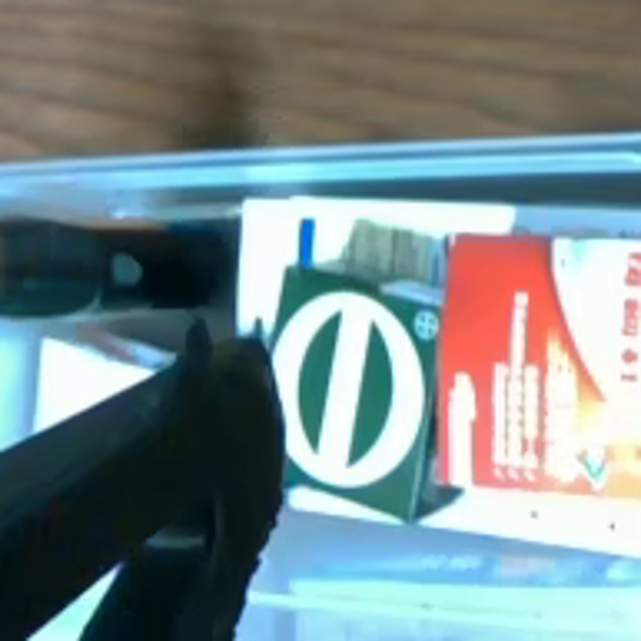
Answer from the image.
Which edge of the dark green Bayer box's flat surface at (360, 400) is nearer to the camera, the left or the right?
The right edge.

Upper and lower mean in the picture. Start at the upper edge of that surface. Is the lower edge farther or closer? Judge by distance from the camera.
Farther.

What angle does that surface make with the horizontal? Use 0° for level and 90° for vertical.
1°.

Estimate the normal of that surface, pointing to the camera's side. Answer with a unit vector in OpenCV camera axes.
[-0.67, 0.09, -0.74]

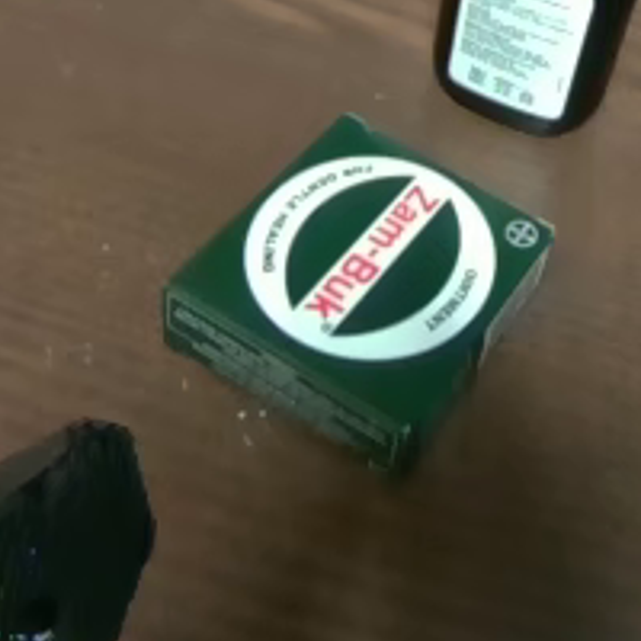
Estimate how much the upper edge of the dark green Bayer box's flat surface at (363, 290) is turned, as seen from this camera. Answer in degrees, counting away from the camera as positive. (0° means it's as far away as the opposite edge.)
28

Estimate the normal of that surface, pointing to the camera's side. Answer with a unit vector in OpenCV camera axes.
[0.01, -0.45, -0.89]

